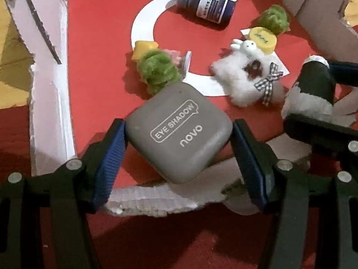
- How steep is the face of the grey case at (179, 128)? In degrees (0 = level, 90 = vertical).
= 5°.
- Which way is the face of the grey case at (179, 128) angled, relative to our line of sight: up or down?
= Up.
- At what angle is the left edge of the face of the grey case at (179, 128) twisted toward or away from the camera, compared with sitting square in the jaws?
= Toward by 1°.
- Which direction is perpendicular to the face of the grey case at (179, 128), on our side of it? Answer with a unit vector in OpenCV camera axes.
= x=0.02, y=-0.31, z=-0.95
